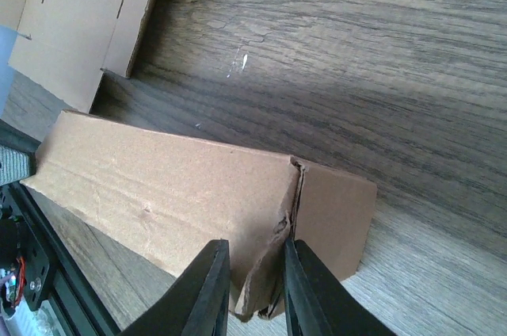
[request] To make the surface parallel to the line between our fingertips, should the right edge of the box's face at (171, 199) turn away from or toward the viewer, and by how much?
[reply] Turn it away from the viewer by 30 deg.
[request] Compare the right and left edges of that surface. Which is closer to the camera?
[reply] The right edge.
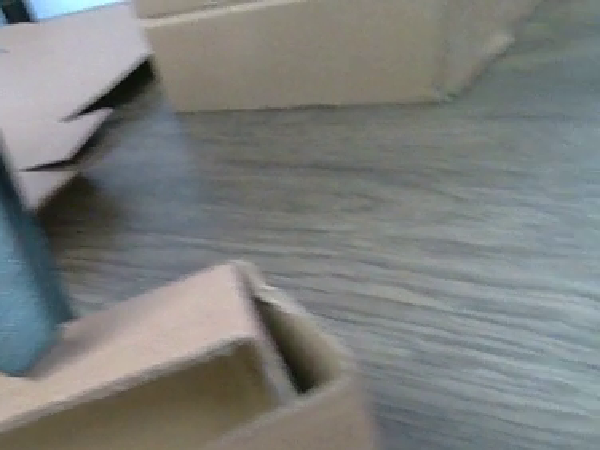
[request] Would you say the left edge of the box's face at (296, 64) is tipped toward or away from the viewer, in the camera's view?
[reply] Away from the viewer.
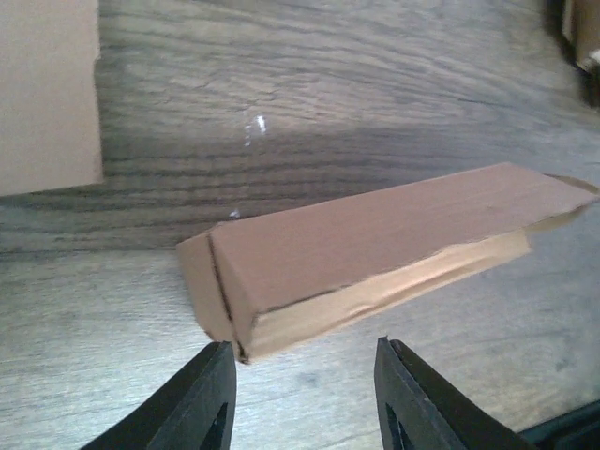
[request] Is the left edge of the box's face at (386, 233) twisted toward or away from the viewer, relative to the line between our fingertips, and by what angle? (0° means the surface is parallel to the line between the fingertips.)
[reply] Toward the viewer by 4 deg.
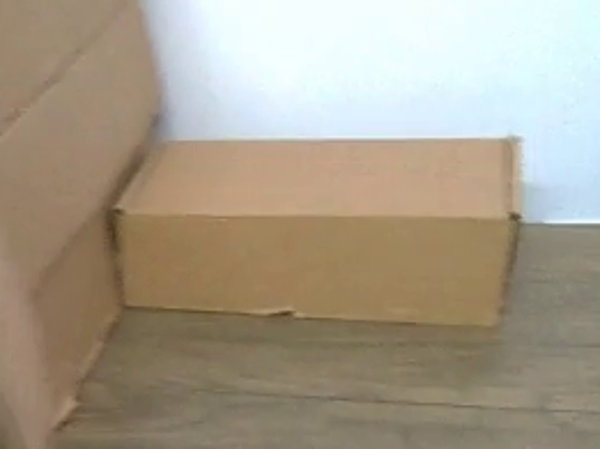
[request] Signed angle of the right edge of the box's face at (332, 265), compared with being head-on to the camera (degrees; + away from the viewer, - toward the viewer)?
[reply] -6
